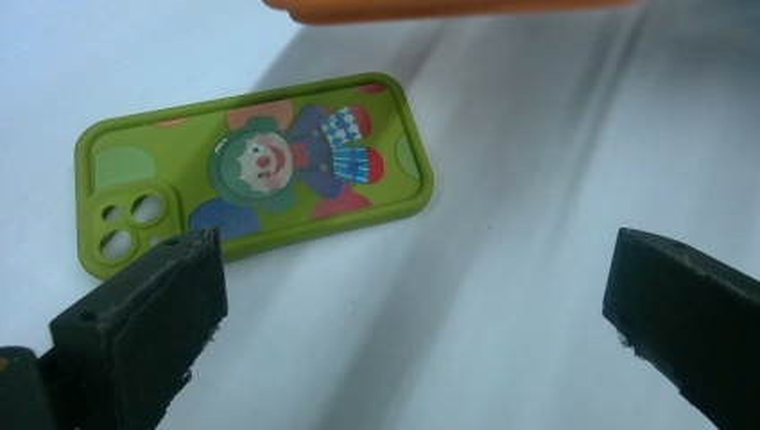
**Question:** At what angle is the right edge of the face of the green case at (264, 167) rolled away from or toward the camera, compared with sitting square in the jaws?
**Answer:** away from the camera by 4 degrees

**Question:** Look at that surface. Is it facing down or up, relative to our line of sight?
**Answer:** up

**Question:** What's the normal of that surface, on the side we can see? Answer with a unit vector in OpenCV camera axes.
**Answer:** [0.08, -0.35, -0.93]

